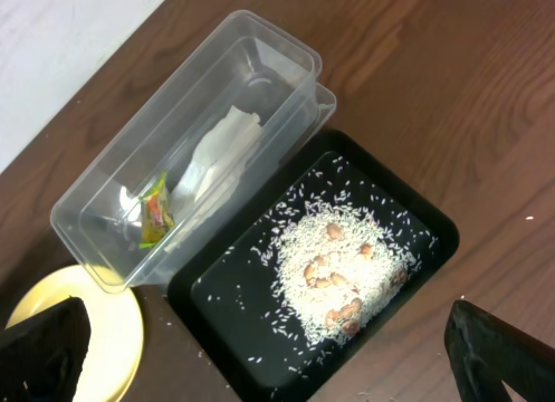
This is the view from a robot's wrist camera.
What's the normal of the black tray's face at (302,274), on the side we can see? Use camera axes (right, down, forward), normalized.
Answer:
[-0.22, -0.26, -0.94]
